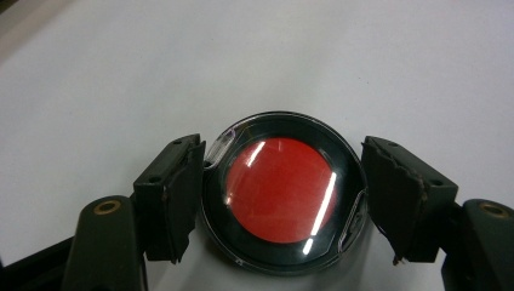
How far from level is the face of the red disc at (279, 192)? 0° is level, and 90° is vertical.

1 degree.

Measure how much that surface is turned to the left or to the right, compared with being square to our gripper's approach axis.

2 degrees to the right.

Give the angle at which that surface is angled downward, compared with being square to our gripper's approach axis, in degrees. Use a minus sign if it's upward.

-43

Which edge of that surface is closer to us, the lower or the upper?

The lower edge.

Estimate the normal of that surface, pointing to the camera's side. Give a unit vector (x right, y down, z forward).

[0.03, -0.44, -0.90]

